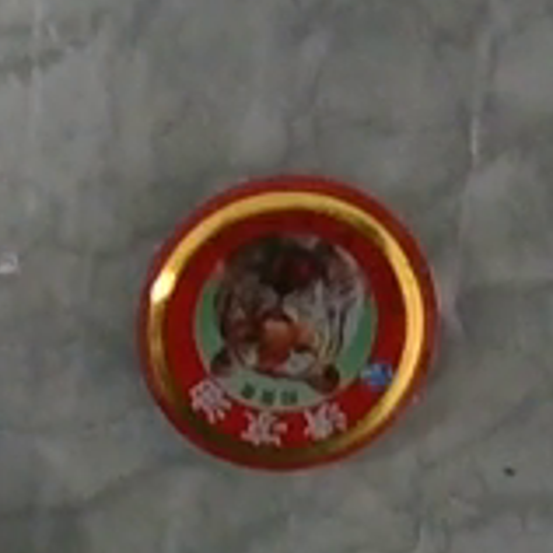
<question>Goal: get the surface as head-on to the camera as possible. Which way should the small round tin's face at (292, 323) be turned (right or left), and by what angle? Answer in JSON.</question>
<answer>{"turn": "none", "degrees": 0}</answer>
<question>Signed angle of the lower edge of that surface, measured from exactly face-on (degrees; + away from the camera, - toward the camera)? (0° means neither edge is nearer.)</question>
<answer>6</answer>
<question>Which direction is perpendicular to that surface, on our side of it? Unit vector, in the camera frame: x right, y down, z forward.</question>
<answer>[-0.02, 0.07, -1.00]</answer>
